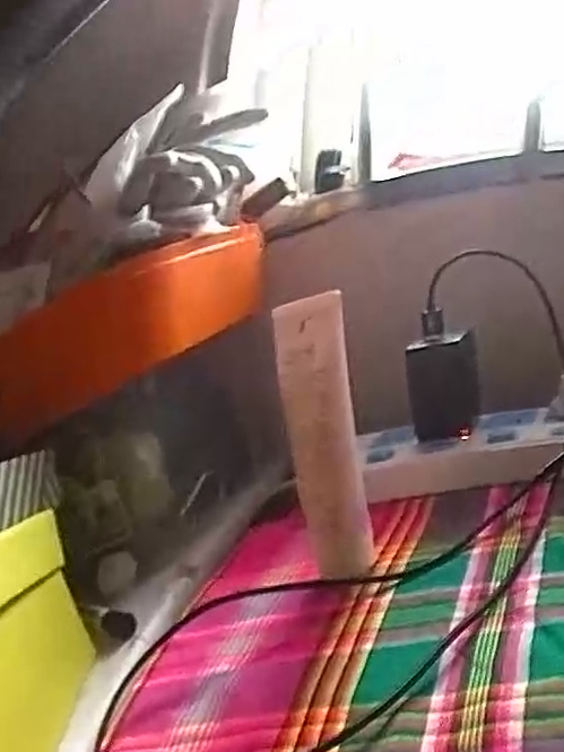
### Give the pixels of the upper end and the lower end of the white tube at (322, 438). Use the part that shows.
(307, 296) and (350, 579)

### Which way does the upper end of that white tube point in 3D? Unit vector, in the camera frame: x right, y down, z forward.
x=-0.22, y=-0.97, z=-0.07

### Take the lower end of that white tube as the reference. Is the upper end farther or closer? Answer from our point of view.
closer

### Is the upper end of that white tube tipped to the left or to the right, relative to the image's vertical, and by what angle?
9° to the left

